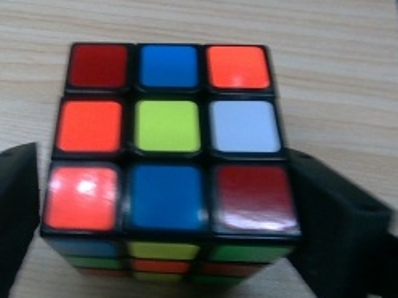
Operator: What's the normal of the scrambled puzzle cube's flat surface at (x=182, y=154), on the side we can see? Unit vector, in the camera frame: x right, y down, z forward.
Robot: [0.16, -0.47, -0.87]
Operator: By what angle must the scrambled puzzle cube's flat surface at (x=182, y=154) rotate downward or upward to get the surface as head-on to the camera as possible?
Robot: turn it 27° down
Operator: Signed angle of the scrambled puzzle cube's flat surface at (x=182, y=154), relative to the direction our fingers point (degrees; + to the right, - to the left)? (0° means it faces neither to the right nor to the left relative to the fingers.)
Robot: -5
